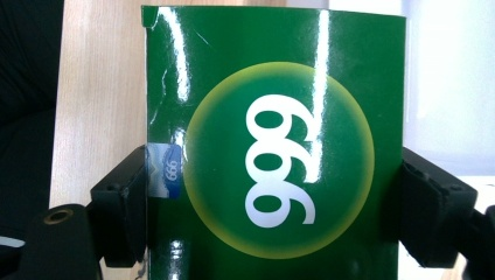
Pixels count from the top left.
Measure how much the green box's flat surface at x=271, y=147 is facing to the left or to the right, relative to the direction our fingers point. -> 2 deg right
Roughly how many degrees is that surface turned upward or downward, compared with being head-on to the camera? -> 6 deg down
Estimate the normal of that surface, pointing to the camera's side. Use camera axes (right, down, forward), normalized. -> [0.03, 0.07, -1.00]
